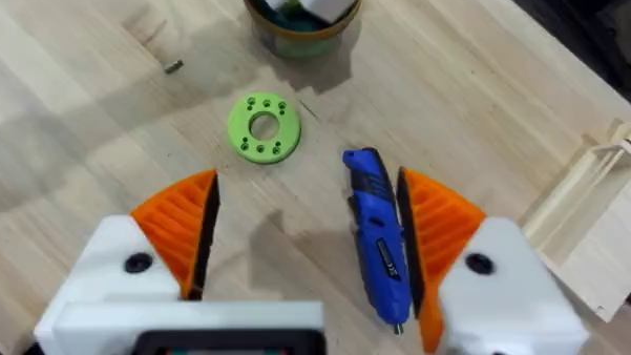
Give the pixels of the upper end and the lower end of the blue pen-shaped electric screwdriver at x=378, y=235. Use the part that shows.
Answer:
x=364, y=147 and x=394, y=334
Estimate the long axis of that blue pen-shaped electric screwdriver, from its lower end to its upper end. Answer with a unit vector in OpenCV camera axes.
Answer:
x=-0.14, y=-0.98, z=0.12
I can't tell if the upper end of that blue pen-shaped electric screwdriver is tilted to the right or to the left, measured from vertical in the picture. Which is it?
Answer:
left
